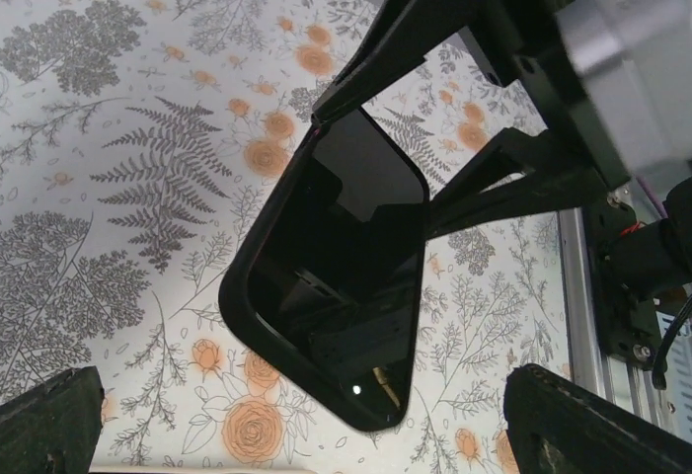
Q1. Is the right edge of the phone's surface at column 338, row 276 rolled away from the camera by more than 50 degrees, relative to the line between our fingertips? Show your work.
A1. Normal (right, down, forward): (0.71, -0.45, -0.55)
Line between the fingertips: (0.99, -0.01, 0.10)
Result: no

